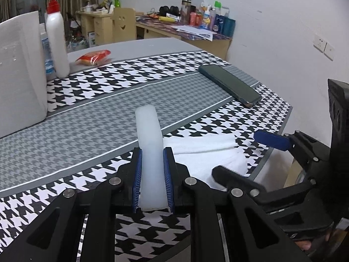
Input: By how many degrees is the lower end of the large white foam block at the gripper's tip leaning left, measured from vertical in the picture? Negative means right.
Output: -4
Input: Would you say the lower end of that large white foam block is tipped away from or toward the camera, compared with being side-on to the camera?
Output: toward the camera
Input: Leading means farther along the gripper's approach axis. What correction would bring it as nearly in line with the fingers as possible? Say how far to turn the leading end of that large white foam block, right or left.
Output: turn it 4 degrees right
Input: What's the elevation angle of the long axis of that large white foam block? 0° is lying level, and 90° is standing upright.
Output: 6 degrees
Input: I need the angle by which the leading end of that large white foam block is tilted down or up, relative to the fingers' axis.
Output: 32 degrees up
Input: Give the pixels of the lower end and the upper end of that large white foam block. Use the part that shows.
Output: (154, 210) and (148, 105)
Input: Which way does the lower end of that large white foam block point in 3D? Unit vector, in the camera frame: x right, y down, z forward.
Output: [0.15, 0.81, -0.56]
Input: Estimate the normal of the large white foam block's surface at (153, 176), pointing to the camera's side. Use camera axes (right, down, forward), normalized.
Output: [0.14, -0.56, -0.82]
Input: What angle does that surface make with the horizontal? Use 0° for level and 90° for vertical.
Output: 8 degrees
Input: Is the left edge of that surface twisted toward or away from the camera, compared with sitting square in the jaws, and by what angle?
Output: 0 degrees
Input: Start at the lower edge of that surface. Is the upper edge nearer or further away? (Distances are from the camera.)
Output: further away
